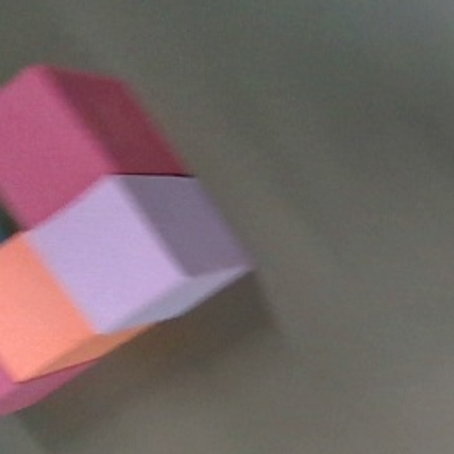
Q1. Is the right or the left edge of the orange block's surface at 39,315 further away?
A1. The left edge

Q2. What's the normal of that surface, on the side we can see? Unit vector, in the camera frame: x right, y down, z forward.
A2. x=-0.52, y=0.06, z=-0.85

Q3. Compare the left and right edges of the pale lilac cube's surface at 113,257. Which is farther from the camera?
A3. The left edge

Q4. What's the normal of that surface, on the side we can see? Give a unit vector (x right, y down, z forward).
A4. x=-0.51, y=0.04, z=-0.86

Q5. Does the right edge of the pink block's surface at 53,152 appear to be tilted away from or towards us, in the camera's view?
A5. Towards us

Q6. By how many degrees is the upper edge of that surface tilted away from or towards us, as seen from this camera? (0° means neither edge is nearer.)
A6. 0°

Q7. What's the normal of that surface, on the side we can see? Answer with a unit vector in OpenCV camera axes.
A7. x=-0.50, y=0.06, z=-0.86

